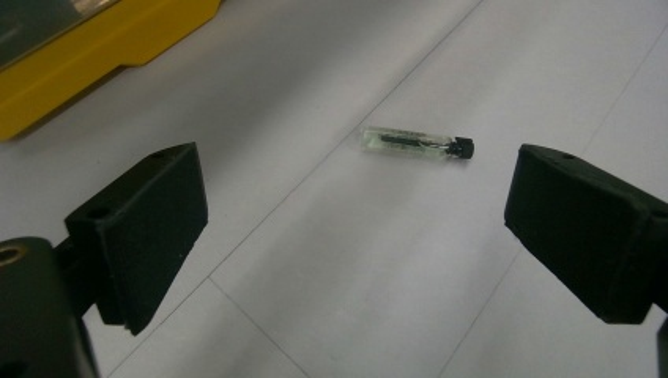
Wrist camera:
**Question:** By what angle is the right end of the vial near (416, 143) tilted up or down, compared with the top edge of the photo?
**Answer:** 7 degrees down

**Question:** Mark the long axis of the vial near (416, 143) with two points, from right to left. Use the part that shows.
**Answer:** (473, 150) and (362, 137)

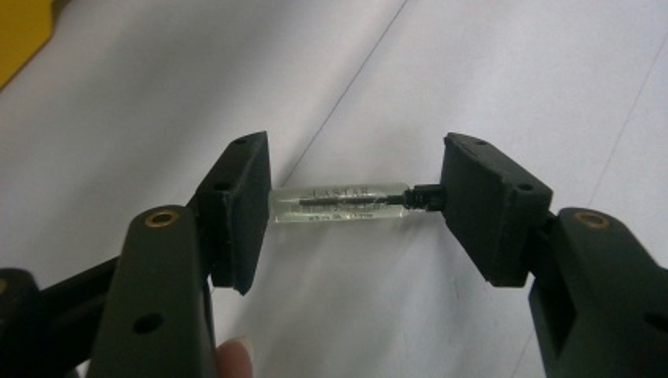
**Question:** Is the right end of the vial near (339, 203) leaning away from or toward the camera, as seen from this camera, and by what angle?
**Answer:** 2 degrees toward

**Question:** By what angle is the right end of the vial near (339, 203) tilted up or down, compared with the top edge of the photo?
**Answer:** 3 degrees up

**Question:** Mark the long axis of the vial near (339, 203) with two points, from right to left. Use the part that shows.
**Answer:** (409, 200) and (269, 207)

